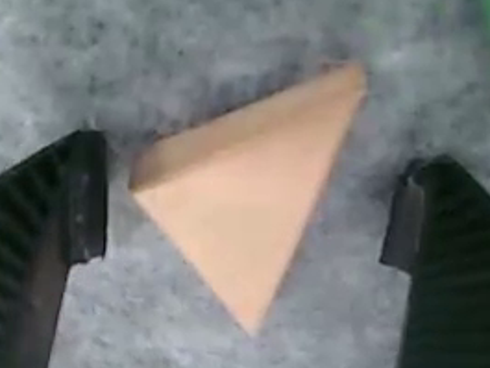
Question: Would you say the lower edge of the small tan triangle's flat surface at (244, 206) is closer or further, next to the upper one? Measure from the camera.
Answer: Further.

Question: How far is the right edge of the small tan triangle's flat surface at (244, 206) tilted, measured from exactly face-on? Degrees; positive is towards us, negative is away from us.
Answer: -6

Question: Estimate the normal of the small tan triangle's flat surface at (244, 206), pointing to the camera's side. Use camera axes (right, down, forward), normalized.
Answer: [0.08, 0.65, -0.76]

